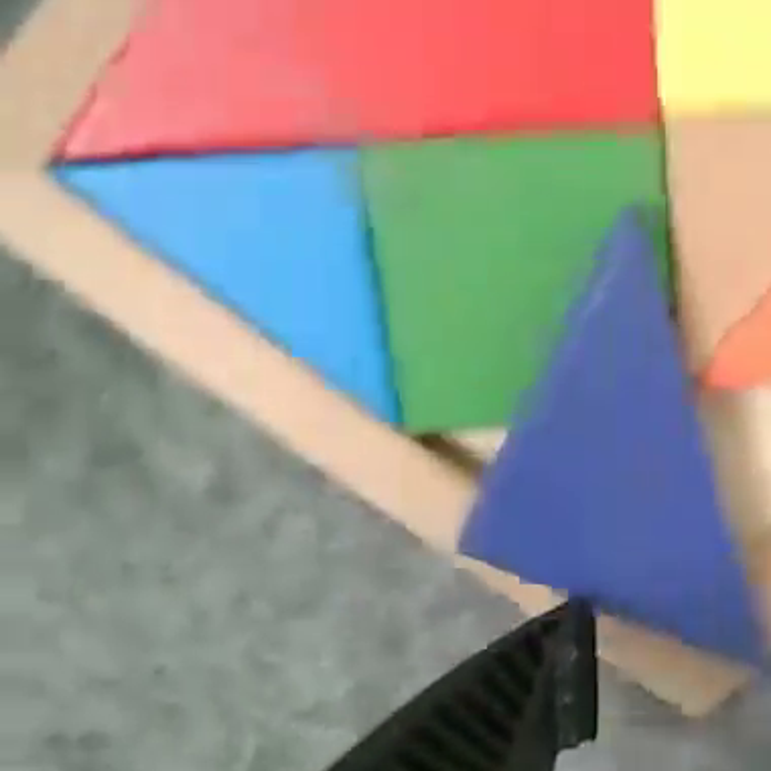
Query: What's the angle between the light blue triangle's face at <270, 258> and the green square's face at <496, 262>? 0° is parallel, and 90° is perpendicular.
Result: 2°
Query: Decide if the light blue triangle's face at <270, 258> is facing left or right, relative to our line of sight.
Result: Left
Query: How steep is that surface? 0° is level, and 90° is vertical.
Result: 1°
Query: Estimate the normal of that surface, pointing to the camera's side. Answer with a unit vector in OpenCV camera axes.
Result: (-0.17, 0.24, -0.96)
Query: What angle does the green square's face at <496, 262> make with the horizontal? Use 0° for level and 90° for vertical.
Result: 1°
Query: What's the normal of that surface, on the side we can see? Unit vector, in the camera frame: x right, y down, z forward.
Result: (-0.15, 0.22, -0.96)
